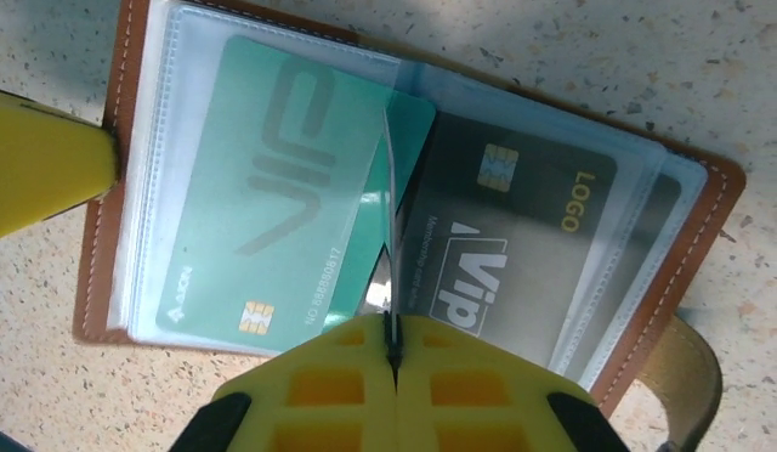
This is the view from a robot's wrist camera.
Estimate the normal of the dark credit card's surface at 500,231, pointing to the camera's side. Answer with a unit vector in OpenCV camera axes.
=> [-0.17, 0.34, -0.93]
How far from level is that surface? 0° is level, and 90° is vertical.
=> 13 degrees
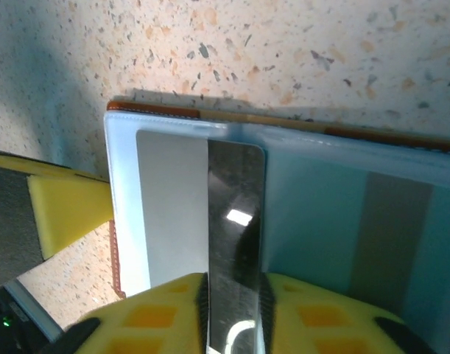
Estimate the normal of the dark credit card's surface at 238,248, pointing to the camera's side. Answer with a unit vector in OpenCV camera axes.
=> [-0.55, 0.23, -0.80]
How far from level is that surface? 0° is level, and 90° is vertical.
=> 4 degrees
